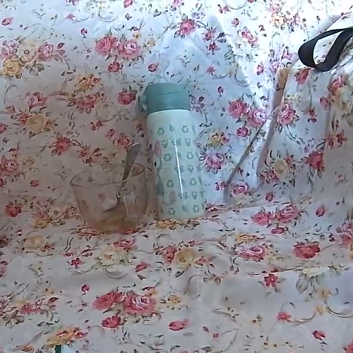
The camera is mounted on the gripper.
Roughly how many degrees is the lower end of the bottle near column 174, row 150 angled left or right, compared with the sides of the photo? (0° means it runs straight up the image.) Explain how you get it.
Ends: lower column 183, row 219; upper column 164, row 82
Result: 8 deg right

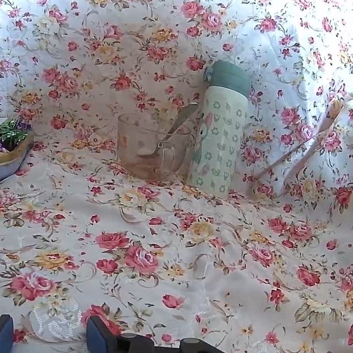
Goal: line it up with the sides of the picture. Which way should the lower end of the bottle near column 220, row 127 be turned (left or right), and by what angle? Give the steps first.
Ends: lower column 206, row 192; upper column 229, row 62
Result: Turn it 10 deg right

